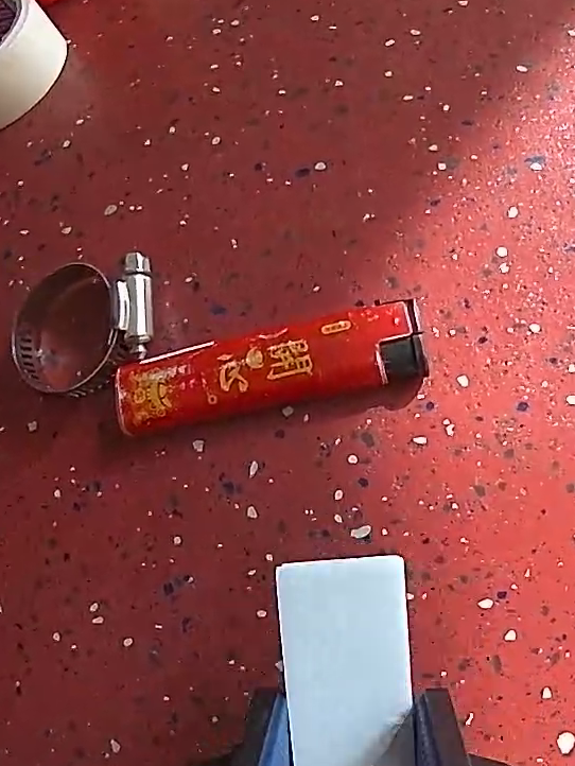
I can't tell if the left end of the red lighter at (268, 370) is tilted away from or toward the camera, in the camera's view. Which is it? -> away from the camera
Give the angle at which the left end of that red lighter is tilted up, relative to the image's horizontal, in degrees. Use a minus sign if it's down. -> -13
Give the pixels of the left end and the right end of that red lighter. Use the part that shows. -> (115, 410) and (422, 337)
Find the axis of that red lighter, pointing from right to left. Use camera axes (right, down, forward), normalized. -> [-0.97, 0.22, 0.14]
